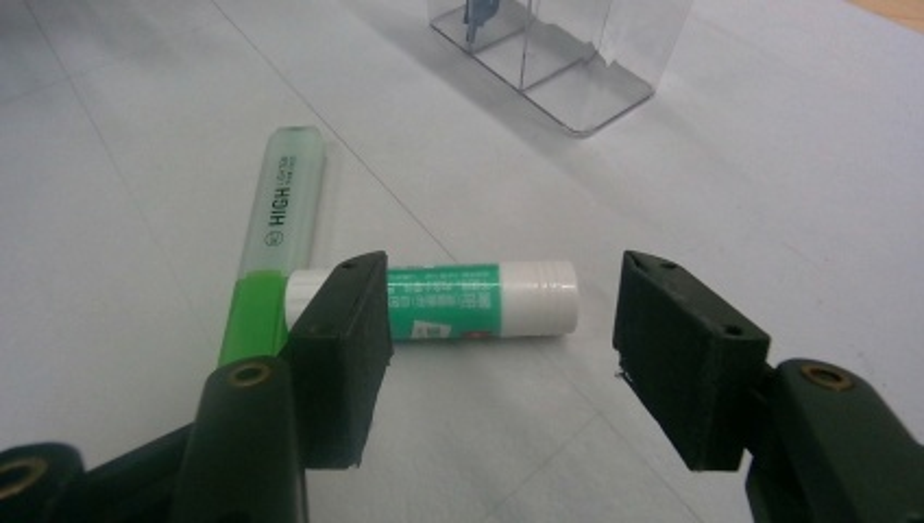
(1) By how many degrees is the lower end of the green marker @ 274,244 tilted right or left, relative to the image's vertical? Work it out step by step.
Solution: Ends: lower 244,368; upper 304,124
Result: 14 degrees left
